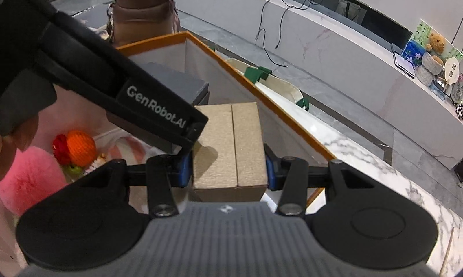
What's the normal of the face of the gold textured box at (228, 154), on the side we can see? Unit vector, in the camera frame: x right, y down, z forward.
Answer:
x=0.00, y=-0.45, z=-0.89
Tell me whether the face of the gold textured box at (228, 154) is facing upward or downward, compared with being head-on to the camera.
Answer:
Up
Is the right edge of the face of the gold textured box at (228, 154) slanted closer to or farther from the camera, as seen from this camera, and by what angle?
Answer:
1 degree closer
